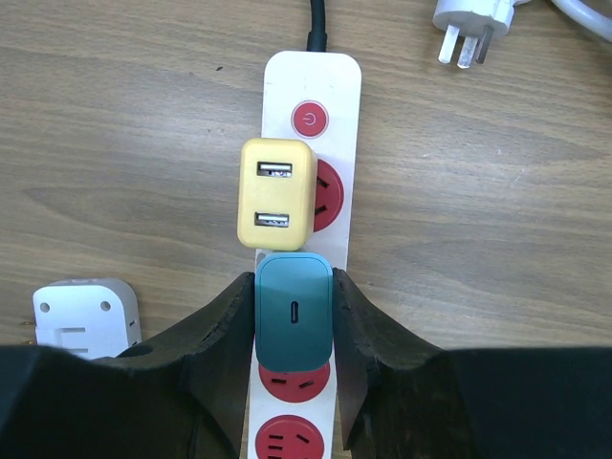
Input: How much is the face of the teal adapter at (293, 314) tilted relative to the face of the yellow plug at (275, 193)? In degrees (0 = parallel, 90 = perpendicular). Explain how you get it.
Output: Normal (right, down, forward): (0.02, 0.00, -1.00)
Other normal: (-0.05, 0.11, -0.99)
Result: 7 deg
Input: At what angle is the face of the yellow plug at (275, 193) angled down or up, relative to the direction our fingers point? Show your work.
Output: Normal (right, down, forward): (-0.05, 0.11, -0.99)
Fingers: (0.00, -0.76, 0.65)
Result: 44 deg up
